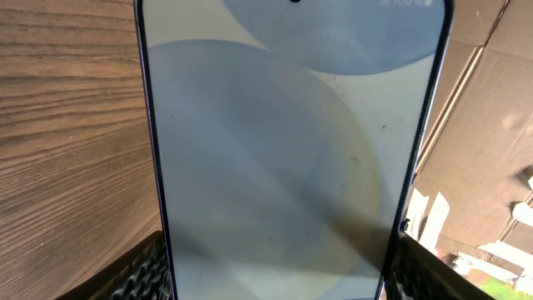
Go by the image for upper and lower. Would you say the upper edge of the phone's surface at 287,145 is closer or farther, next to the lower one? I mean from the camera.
Closer

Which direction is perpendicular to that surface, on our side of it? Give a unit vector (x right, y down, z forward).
x=-0.03, y=0.34, z=-0.94

